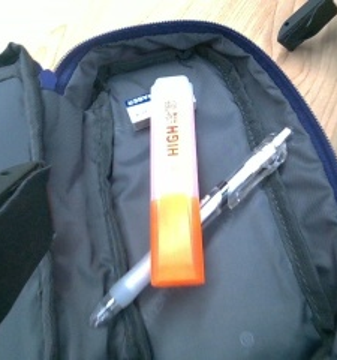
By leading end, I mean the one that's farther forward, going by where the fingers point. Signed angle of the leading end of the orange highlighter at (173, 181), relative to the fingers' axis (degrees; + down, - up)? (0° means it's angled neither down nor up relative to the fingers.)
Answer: -49
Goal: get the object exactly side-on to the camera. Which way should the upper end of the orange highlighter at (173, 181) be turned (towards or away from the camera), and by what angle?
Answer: turn it towards the camera by 26°
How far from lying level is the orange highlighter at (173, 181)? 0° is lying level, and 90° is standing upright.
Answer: 1°
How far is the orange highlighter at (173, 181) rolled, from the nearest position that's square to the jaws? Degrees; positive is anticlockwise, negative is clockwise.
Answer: 2
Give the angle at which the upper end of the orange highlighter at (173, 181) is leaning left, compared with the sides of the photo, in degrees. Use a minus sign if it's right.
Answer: 1
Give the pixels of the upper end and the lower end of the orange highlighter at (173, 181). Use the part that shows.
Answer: (171, 76) and (176, 286)
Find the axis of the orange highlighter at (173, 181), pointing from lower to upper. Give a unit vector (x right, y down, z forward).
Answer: x=-0.02, y=-0.92, z=0.40
